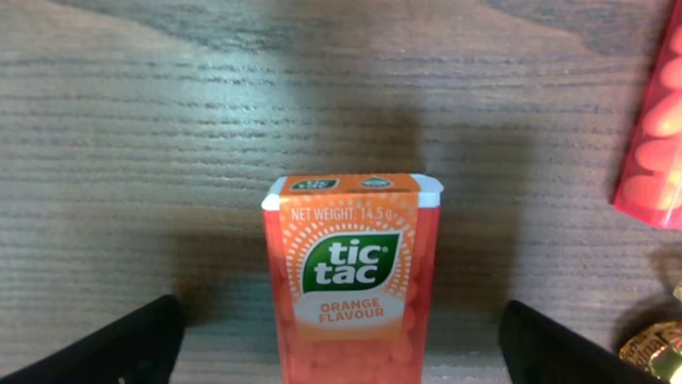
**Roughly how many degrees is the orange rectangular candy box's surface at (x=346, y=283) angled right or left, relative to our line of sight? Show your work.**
Normal (right, down, forward): (0.04, 0.32, -0.95)
Result: Right by 3 deg.

